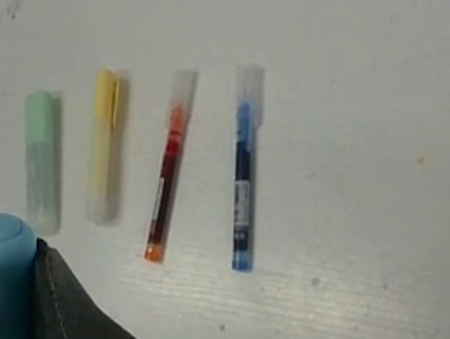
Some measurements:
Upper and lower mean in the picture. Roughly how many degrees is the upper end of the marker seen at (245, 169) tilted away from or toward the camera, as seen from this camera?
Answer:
away from the camera by 20 degrees
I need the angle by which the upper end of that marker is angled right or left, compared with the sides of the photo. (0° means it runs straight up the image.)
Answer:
right by 3 degrees
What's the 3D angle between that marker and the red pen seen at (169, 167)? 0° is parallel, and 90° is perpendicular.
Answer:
7 degrees
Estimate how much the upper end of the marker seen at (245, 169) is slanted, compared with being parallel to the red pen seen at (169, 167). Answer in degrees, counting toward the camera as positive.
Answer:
-3
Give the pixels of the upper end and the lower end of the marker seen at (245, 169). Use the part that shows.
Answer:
(250, 67) and (240, 271)
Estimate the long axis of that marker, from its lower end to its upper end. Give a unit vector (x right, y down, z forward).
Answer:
[0.05, -0.94, 0.34]
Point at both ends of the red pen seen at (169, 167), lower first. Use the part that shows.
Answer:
(152, 261) and (187, 71)
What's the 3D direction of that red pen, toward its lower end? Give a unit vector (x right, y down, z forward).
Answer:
[-0.15, 0.95, -0.28]
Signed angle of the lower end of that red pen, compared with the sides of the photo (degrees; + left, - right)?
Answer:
10
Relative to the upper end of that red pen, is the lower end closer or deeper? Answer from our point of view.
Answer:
closer
